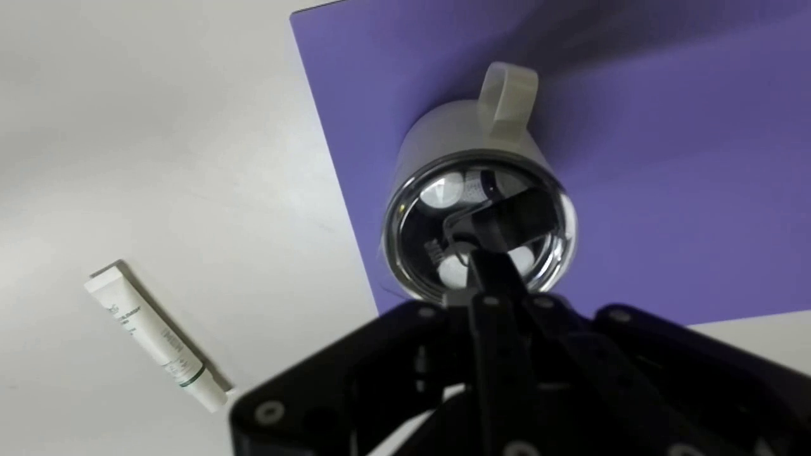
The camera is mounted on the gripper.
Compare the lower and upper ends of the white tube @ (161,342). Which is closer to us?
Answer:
Upper
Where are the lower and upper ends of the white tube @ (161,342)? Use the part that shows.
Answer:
(222,405) and (96,275)
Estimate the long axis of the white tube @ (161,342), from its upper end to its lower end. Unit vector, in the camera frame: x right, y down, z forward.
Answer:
x=0.49, y=0.79, z=0.35
